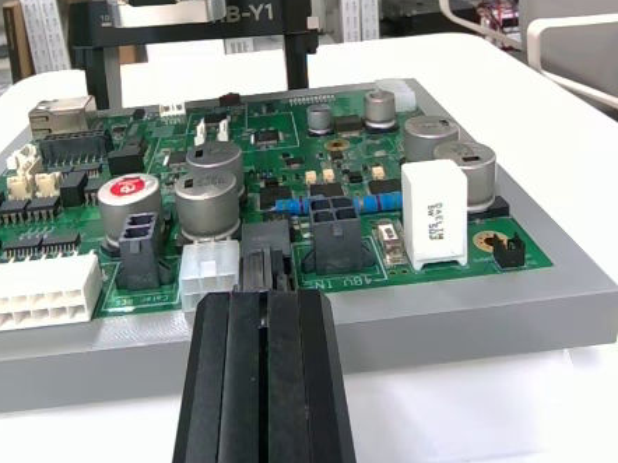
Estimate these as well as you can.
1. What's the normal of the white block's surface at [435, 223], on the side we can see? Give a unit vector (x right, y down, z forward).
x=0.03, y=0.46, z=-0.89
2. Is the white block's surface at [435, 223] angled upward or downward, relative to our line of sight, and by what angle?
Down by 27°
